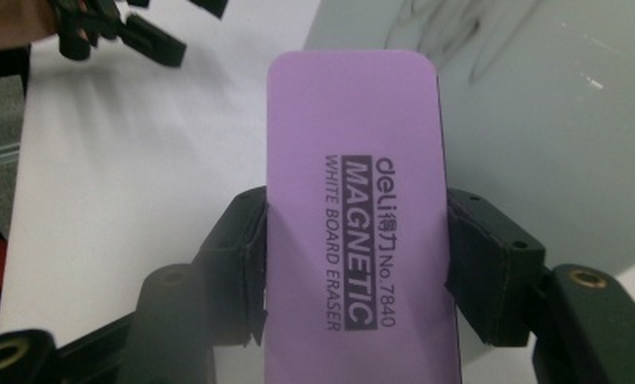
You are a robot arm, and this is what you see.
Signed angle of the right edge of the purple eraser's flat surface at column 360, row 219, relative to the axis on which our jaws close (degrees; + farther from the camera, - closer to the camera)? -3
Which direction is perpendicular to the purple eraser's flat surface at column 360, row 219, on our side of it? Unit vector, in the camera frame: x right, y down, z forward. (-0.06, -0.11, -0.99)
